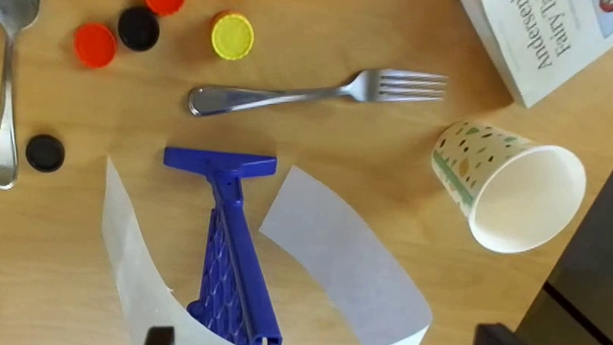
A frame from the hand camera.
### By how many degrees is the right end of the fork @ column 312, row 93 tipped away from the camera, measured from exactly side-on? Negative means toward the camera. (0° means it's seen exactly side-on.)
13

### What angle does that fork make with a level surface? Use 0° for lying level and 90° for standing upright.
0 deg

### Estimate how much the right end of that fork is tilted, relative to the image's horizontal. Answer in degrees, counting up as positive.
6

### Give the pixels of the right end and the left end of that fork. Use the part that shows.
column 447, row 80 and column 188, row 105

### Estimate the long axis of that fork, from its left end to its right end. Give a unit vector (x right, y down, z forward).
x=0.98, y=-0.09, z=0.20

